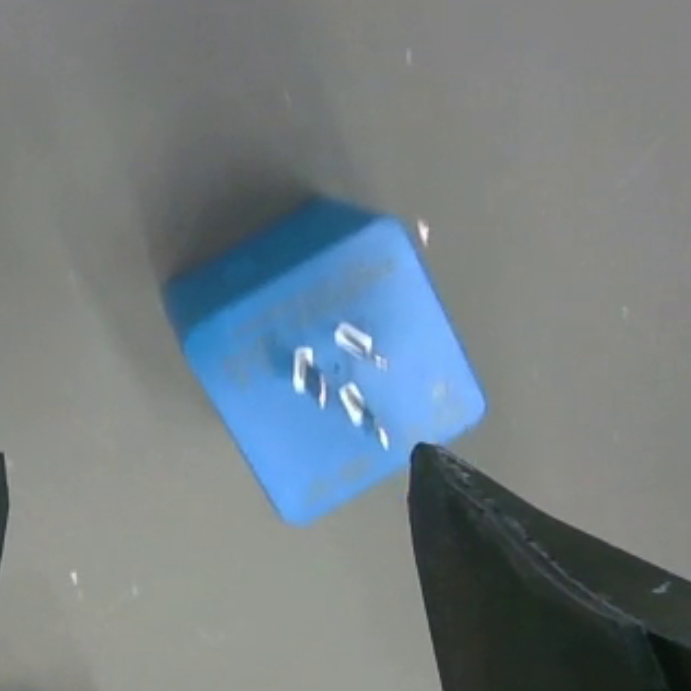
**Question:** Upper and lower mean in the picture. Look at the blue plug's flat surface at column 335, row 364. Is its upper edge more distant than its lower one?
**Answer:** Nope.

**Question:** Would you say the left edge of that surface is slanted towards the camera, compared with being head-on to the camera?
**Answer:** Yep.

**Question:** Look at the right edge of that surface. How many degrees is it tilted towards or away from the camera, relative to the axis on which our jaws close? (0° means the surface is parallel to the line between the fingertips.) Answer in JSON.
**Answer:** {"direction": "away", "degrees": 9}

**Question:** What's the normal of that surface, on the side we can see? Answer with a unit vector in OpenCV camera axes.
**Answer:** x=0.29, y=0.26, z=-0.92

